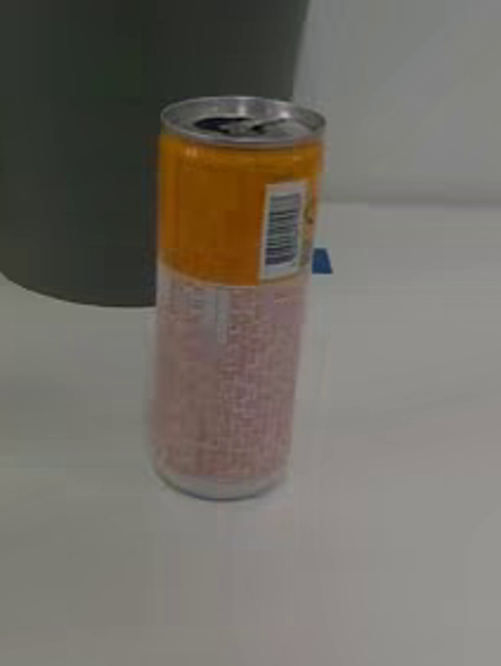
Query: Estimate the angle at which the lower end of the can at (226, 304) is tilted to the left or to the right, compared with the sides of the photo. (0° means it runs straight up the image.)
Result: To the left by 5°.
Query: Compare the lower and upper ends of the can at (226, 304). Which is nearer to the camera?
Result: The upper end.
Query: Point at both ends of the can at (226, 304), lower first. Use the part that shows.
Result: (211, 498) and (243, 96)
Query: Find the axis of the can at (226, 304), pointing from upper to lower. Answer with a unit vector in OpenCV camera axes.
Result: (-0.08, 0.89, 0.45)
